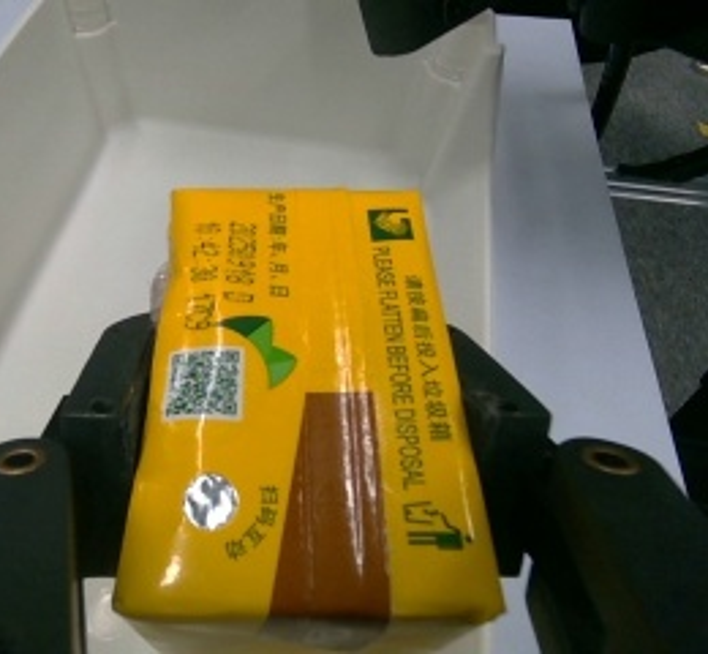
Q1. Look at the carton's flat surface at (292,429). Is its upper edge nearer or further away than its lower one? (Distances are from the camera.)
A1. Further away

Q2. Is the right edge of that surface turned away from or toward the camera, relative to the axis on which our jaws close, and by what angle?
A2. Toward by 2 deg

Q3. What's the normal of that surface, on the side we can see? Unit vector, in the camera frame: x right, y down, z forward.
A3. (0.15, -0.55, -0.82)

